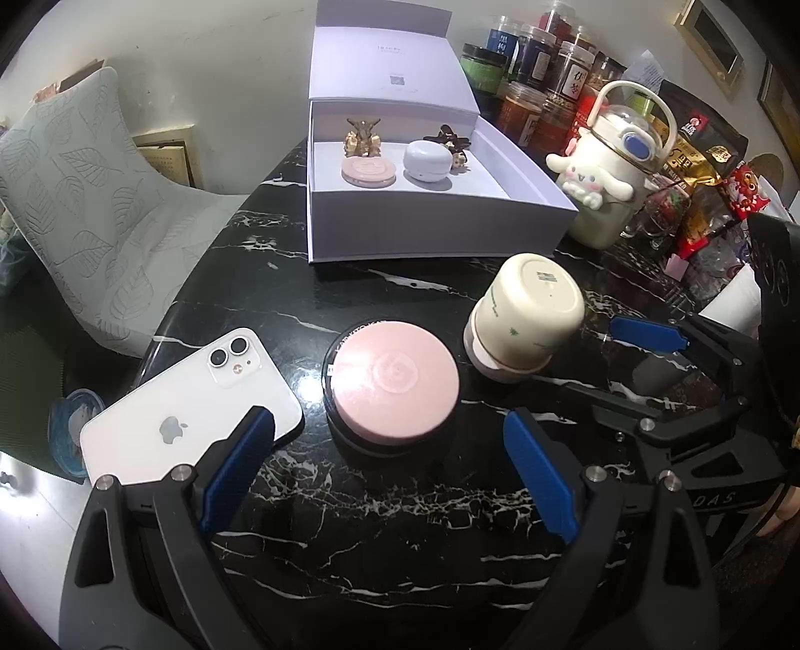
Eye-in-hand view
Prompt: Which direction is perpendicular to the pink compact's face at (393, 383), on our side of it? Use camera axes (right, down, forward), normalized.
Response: x=0.16, y=-0.53, z=-0.83

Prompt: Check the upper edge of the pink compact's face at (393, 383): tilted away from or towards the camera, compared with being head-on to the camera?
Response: away

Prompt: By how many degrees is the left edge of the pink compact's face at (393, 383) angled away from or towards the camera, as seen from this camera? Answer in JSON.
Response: {"direction": "towards", "degrees": 9}

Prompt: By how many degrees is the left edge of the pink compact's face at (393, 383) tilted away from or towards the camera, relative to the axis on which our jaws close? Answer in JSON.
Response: {"direction": "towards", "degrees": 7}

